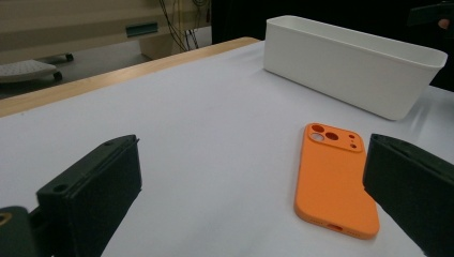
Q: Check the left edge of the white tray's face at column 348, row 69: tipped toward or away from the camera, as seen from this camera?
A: away from the camera
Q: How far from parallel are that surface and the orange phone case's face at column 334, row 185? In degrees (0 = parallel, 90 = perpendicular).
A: 87 degrees
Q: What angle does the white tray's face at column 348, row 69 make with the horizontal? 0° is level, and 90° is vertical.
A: 86 degrees
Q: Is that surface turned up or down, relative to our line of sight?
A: down
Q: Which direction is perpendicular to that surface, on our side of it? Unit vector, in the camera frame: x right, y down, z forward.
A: [-0.67, 0.47, -0.57]
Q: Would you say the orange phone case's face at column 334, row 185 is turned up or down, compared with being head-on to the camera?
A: up
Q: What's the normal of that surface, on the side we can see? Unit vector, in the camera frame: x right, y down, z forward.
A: [0.06, -0.78, -0.62]
